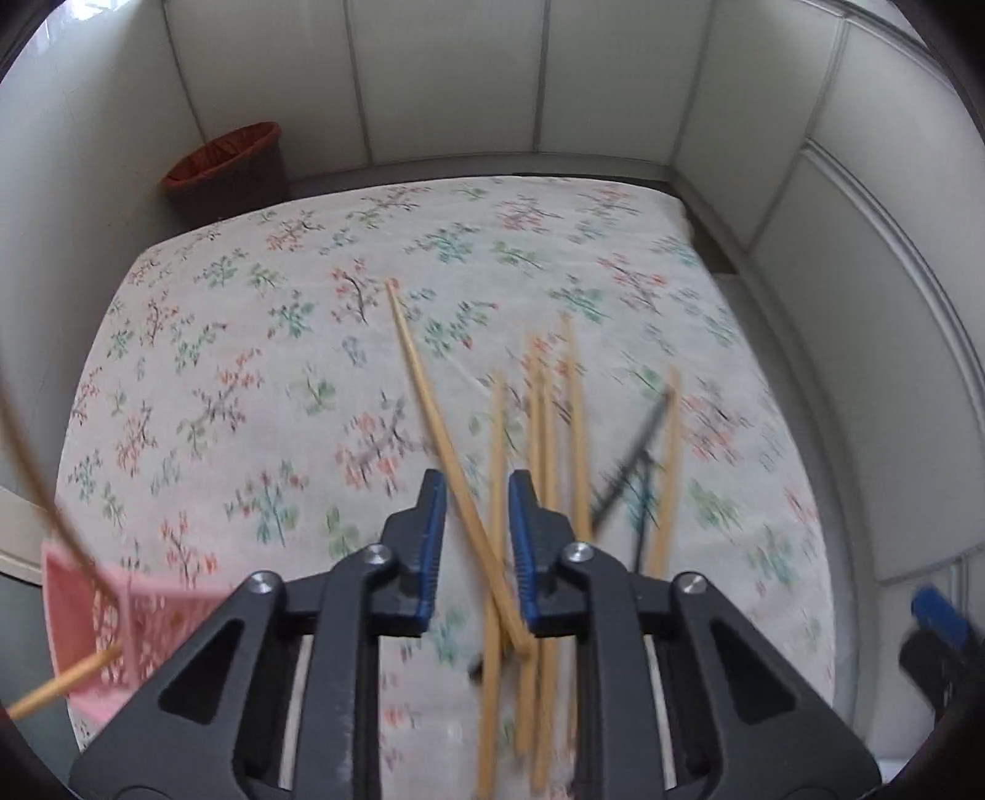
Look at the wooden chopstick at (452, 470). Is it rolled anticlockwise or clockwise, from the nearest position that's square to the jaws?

anticlockwise

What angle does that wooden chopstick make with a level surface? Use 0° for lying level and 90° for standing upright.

3°

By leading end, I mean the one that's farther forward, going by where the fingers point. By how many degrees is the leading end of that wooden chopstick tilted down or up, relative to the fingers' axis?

44° up

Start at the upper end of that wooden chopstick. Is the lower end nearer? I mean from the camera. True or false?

true

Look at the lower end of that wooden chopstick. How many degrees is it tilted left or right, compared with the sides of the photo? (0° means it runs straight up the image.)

21° right

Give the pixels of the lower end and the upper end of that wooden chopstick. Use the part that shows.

(526, 654) and (387, 281)

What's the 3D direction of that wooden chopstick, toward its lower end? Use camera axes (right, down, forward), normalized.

[0.37, 0.82, -0.44]

